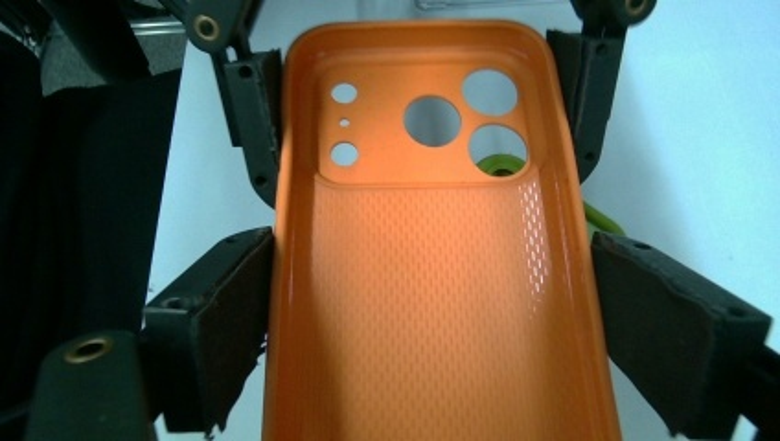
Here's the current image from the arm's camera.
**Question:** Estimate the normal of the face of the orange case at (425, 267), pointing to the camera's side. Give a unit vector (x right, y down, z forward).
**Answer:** x=0.01, y=-0.28, z=-0.96

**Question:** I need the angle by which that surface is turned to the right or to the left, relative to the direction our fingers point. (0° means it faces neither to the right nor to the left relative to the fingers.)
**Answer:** 0°

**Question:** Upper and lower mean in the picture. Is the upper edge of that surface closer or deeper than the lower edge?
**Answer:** deeper

